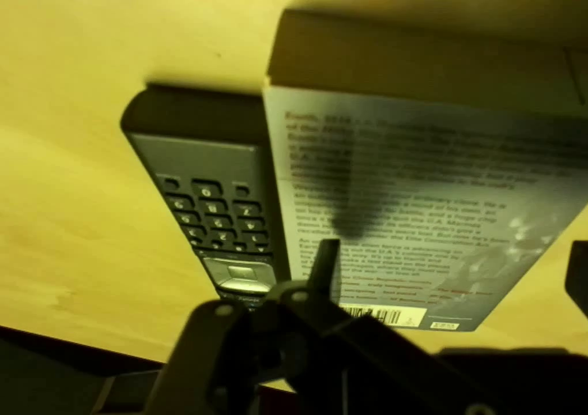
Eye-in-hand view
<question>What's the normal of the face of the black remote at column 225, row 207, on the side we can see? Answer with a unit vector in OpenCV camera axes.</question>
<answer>x=-0.19, y=0.79, z=-0.58</answer>
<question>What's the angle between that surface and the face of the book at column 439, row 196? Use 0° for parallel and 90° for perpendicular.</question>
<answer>3 deg</answer>
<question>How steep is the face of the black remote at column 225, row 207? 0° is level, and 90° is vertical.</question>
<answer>2 deg</answer>
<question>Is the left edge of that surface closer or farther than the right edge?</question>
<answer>Farther</answer>
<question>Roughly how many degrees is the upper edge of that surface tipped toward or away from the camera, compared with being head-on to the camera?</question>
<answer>55 deg toward the camera</answer>
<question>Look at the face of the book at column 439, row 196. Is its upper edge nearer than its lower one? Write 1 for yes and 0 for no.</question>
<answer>1</answer>
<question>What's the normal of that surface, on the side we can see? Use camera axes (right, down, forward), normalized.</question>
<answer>x=-0.14, y=0.82, z=-0.56</answer>
